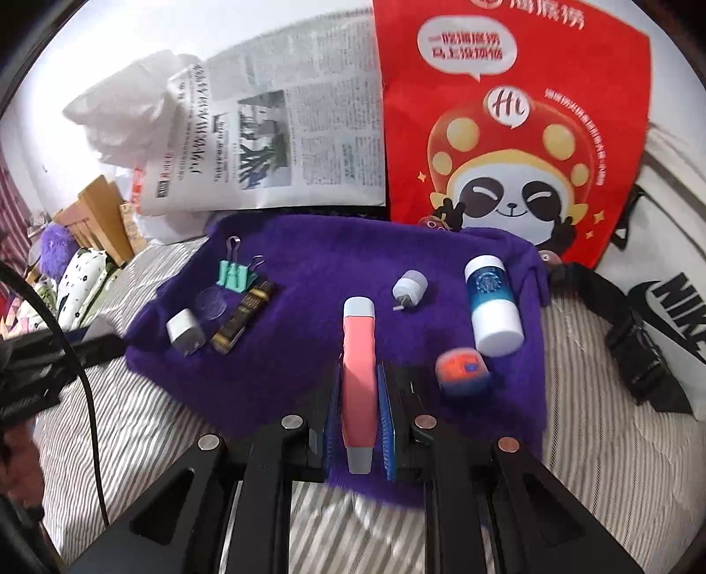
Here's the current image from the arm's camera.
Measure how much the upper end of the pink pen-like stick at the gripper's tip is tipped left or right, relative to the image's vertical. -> 1° left
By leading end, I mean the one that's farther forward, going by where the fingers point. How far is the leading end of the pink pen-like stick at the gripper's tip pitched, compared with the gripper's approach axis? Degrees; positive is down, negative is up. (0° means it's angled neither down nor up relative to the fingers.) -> -40
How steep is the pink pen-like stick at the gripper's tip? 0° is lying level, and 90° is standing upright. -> 4°
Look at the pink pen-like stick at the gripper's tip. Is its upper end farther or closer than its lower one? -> farther
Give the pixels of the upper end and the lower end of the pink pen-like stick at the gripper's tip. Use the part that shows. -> (x=357, y=296) and (x=359, y=474)
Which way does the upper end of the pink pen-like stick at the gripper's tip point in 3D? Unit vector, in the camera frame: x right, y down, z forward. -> [0.00, -0.79, 0.61]
